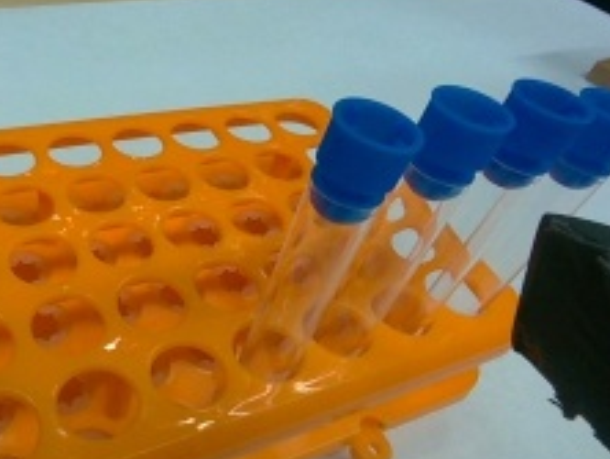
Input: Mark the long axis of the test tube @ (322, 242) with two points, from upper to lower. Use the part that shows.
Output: (389, 106) and (256, 375)
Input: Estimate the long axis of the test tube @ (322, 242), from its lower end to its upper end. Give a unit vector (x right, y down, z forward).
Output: [0.30, -0.67, -0.69]
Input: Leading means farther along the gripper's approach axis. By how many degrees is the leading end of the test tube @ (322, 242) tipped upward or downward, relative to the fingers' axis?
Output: Down by 61 degrees
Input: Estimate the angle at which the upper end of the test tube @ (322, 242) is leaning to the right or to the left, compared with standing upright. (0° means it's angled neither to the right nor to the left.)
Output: Right by 1 degree
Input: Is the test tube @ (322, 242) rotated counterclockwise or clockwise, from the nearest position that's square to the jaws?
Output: CW
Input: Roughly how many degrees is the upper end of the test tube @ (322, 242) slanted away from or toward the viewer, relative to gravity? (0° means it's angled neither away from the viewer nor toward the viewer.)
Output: Toward by 4 degrees
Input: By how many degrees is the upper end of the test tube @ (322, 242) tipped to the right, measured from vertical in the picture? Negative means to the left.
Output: 26
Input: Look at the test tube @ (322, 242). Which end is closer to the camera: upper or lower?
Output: Upper
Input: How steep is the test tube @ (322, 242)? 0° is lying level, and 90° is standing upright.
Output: 86 degrees
